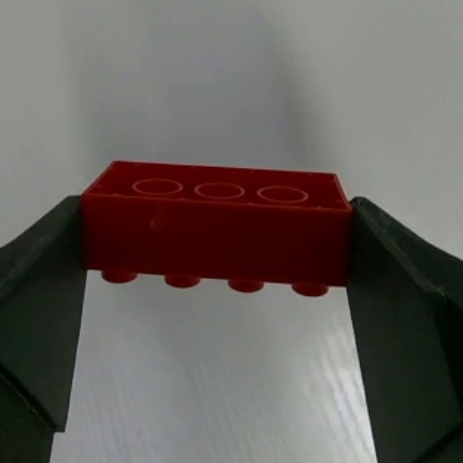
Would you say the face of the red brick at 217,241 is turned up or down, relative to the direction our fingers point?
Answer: up
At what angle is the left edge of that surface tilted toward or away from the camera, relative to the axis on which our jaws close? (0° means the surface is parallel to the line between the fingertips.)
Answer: away from the camera by 4°
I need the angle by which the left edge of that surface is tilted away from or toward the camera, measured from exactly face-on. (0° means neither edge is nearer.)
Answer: away from the camera by 5°
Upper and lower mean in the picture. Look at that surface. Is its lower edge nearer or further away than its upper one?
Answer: further away
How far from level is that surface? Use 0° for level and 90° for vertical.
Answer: 21°
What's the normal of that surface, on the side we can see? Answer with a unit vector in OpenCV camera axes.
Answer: (-0.05, 0.37, -0.93)
